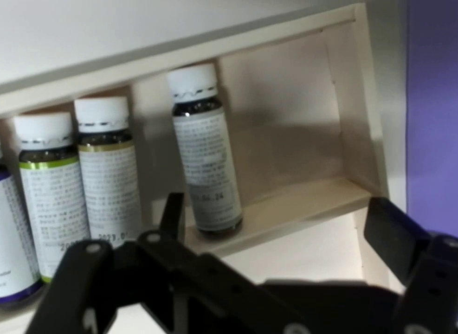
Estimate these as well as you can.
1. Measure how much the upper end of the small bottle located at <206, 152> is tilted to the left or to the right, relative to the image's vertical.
to the left by 12°
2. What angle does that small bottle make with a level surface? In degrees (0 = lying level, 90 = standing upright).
4°
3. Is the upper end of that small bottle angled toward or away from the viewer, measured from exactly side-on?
toward the viewer
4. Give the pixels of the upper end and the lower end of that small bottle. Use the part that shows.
<187, 67> and <224, 235>
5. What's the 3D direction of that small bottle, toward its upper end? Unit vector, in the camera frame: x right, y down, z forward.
(-0.20, -0.95, -0.22)
